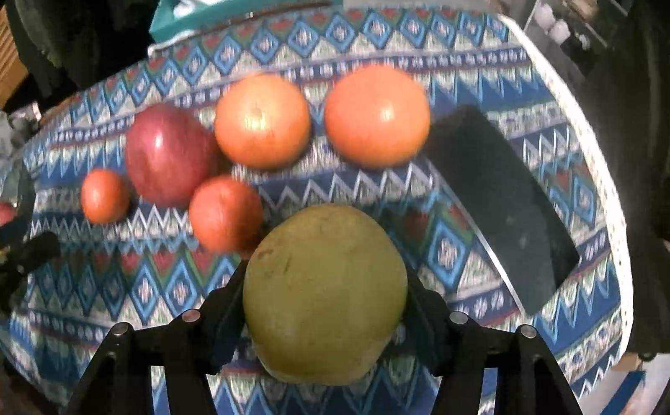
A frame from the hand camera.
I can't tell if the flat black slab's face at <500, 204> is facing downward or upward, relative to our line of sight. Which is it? Upward
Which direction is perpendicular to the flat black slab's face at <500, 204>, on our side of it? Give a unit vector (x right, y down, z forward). (-0.11, -0.31, -0.94)
